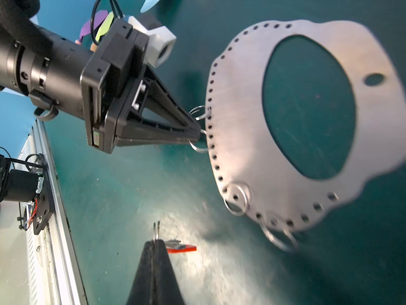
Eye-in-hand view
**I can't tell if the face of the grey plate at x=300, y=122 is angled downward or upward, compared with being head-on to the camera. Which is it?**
Up.

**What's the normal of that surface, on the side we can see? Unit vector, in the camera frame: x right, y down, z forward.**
x=-0.40, y=-0.27, z=-0.87

